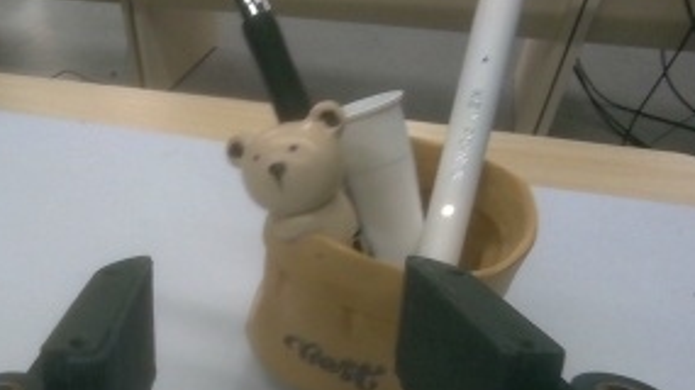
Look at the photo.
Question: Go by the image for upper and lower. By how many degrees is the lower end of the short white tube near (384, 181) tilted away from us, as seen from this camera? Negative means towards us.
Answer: 5

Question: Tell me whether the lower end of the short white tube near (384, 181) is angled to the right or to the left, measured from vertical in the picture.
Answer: Right

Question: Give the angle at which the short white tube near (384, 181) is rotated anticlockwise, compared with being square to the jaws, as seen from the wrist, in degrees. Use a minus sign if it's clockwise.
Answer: 14

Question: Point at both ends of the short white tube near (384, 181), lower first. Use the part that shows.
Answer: (399, 264) and (368, 96)

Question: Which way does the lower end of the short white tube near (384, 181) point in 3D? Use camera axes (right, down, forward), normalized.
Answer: (0.20, 0.97, 0.10)

